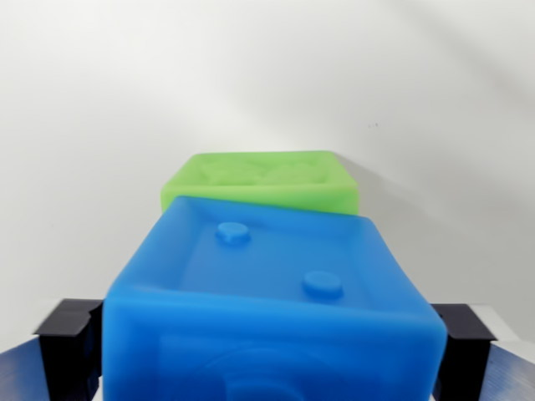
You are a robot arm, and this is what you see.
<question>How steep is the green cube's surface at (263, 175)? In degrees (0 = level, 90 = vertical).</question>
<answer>88 deg</answer>
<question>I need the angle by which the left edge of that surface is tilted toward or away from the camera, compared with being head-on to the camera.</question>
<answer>5 deg away from the camera</answer>
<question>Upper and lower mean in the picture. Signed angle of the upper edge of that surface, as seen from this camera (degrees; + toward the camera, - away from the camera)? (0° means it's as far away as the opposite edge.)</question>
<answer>-75</answer>
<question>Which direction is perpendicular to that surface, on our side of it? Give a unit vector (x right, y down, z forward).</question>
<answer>x=-0.02, y=-0.95, z=-0.31</answer>
